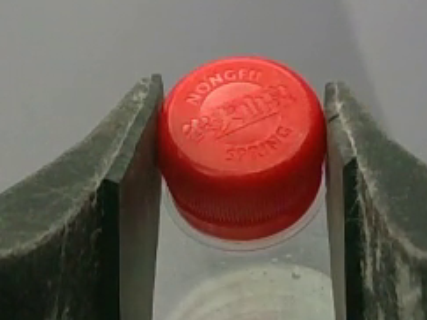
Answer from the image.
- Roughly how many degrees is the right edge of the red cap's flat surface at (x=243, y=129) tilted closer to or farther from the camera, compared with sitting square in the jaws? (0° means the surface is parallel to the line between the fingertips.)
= 3 deg closer.
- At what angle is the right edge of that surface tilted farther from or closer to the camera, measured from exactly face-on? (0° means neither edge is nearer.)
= 7 deg closer.
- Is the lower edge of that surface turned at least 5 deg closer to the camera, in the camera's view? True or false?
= True.
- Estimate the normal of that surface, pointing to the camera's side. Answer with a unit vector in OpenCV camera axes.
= [-0.14, -0.43, -0.89]
